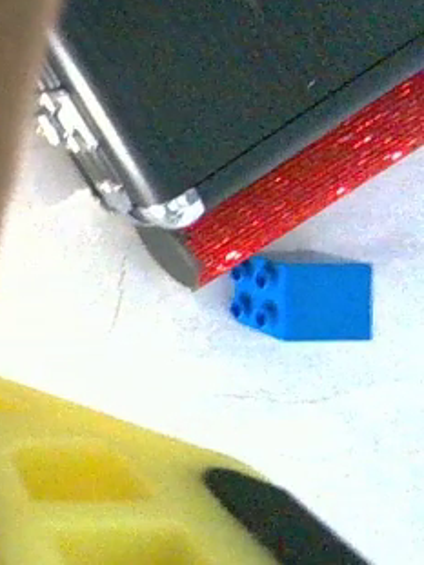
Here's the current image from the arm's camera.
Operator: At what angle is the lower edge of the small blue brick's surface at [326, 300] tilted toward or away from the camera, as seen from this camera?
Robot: 12° away.
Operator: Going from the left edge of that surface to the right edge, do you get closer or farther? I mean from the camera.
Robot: Farther.
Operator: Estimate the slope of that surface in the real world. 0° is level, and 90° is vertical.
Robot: 2°.
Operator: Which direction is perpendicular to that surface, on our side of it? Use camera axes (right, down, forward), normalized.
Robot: [0.52, 0.16, -0.84]
